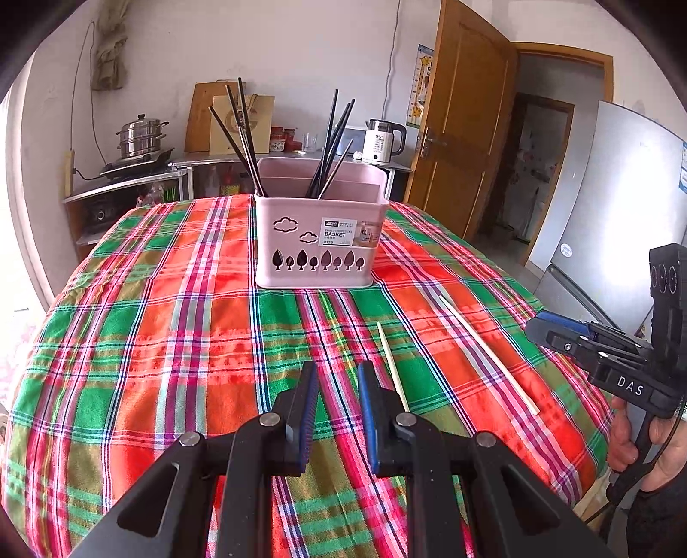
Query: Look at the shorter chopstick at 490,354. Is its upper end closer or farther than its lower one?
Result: farther
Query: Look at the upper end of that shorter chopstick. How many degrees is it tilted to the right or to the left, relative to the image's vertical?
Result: 39 degrees left
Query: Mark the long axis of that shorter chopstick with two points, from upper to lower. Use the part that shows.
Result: 439,295 and 537,414
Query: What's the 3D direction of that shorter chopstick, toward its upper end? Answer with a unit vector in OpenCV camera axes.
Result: [-0.37, -0.57, 0.73]
